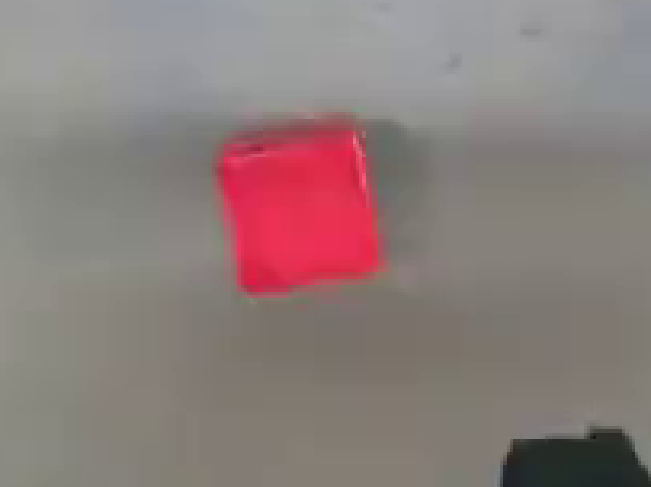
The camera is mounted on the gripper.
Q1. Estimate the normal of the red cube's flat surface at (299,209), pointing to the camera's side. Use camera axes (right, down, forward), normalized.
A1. [0.05, 0.17, -0.98]

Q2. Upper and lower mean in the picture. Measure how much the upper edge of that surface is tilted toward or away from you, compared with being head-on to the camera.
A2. 8 deg toward me

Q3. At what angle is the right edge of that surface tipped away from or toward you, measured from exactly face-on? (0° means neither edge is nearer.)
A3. 2 deg away from me

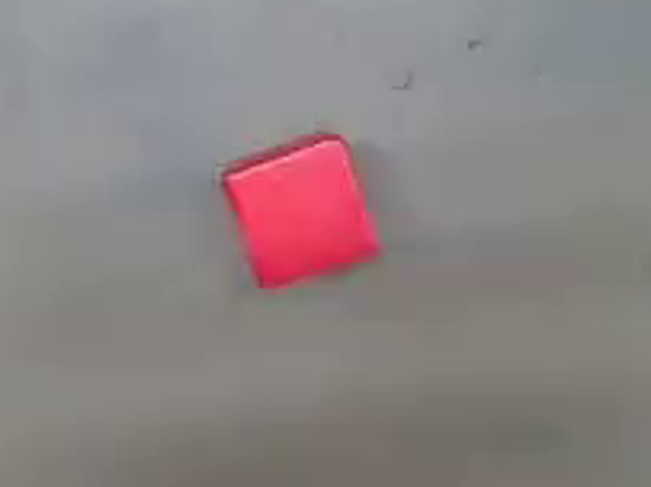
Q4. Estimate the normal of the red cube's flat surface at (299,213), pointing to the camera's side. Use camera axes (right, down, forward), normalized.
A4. [0.12, 0.13, -0.98]

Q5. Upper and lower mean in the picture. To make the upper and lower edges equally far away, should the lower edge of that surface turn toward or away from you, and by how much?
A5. turn it 6 deg toward me

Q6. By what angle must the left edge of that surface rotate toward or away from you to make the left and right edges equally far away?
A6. turn it 5 deg away from me

